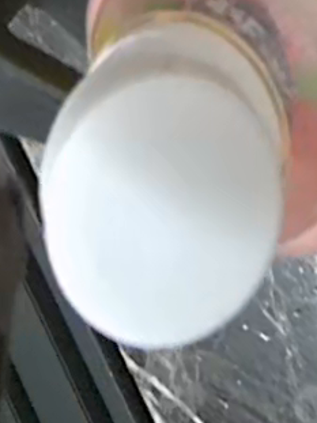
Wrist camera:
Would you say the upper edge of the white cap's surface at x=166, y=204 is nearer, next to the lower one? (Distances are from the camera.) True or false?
True

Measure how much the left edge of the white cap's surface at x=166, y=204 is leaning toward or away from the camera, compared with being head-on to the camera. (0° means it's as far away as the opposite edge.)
4 deg away

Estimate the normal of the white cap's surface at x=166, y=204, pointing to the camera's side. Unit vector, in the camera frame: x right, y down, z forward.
[-0.08, 0.29, -0.95]

